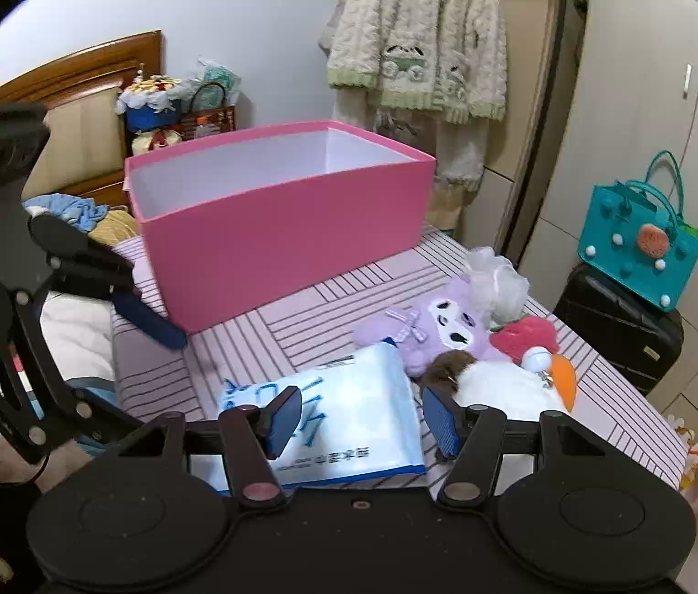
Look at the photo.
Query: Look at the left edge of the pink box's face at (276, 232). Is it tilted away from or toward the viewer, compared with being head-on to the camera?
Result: toward
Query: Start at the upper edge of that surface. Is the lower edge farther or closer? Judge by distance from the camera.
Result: farther
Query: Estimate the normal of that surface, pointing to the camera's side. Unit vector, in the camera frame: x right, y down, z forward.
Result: x=0.60, y=0.55, z=-0.58
